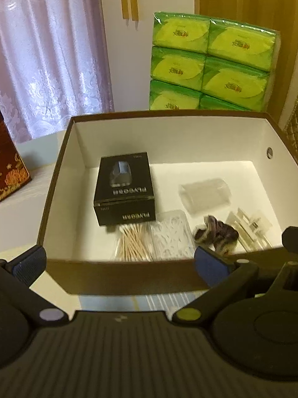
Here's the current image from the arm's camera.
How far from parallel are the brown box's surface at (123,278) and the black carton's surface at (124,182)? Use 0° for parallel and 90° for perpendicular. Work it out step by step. Normal (right, down, forward): x=0.06, y=0.79, z=-0.61
Other normal: x=-0.05, y=-0.78, z=-0.62
Result: 76°.
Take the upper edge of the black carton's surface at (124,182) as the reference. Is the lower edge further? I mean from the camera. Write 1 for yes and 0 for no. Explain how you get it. Normal (right, down, forward): x=-0.05, y=-0.78, z=-0.62
Result: 0
